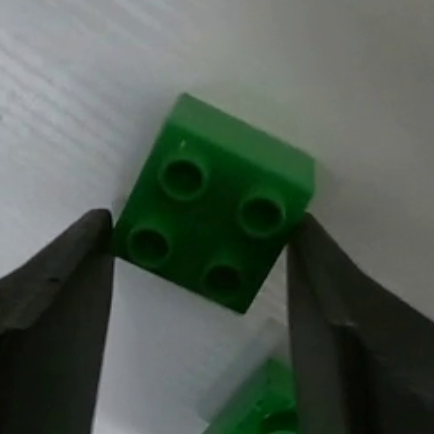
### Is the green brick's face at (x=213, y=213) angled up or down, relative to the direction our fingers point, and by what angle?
Up by 33 degrees.

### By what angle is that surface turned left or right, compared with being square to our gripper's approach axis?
Left by 5 degrees.

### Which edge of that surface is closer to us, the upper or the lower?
Upper.

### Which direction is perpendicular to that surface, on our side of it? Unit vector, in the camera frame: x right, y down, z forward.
x=-0.09, y=0.39, z=-0.91

